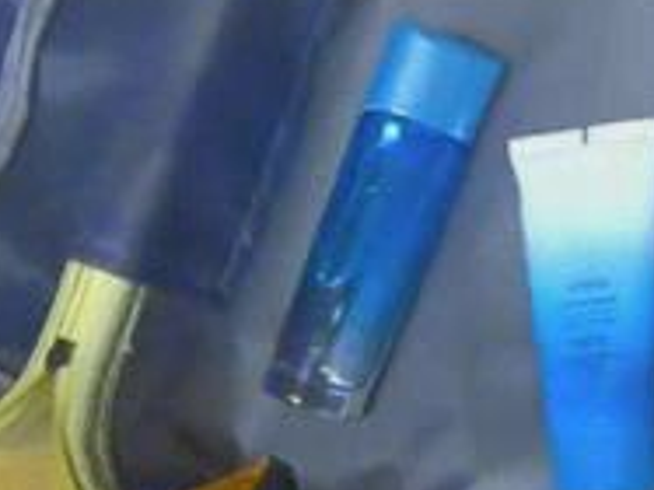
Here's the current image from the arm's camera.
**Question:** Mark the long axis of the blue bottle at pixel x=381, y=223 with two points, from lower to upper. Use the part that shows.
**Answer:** x=314, y=410 and x=449, y=35

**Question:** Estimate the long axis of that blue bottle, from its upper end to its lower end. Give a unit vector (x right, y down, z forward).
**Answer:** (-0.31, 0.95, -0.07)

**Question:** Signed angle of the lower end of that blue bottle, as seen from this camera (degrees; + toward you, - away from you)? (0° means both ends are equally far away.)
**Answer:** 7

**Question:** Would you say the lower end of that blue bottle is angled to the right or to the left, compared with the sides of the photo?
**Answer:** to the left

